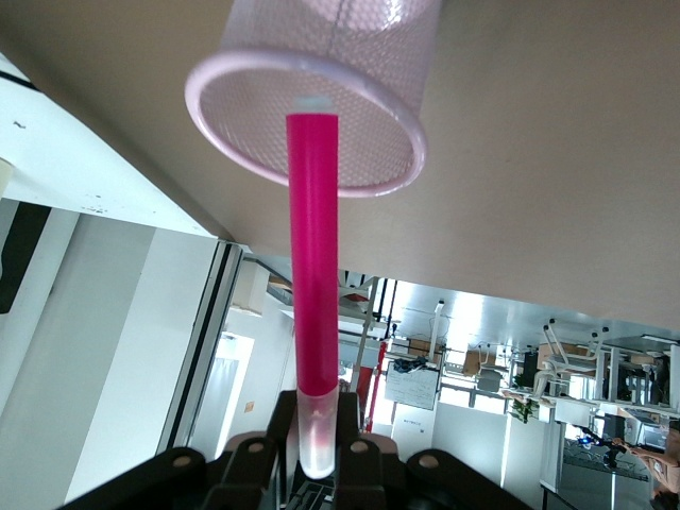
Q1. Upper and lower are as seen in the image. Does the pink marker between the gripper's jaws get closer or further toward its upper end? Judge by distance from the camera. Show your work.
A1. Ends: upper (311,113); lower (316,478)
Axis, lower to upper (right, down, forward): [0.01, -0.95, -0.30]
Result: Closer.

